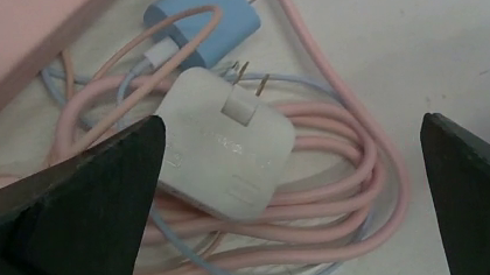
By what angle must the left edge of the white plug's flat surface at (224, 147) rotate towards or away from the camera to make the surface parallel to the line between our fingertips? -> turn it away from the camera by 28°
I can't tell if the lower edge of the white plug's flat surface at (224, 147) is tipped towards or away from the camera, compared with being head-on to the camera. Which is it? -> towards the camera
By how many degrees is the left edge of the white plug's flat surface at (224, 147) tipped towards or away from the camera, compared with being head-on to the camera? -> towards the camera by 18°
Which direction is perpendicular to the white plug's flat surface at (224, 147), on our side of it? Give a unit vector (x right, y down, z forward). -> (0.35, -0.19, -0.92)
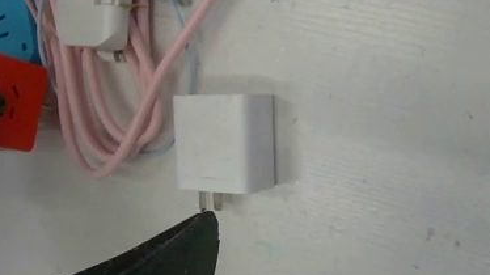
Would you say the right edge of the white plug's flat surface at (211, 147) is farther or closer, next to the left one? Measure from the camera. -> closer
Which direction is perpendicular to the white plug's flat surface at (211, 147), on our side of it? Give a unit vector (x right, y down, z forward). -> (-0.57, 0.06, -0.82)
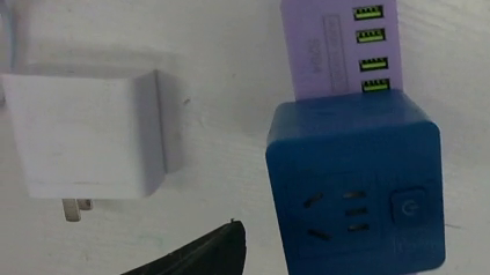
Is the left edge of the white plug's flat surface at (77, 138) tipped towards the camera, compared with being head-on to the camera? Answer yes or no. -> no
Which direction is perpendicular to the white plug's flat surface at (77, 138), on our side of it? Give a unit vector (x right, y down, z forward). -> (-0.13, 0.28, -0.95)
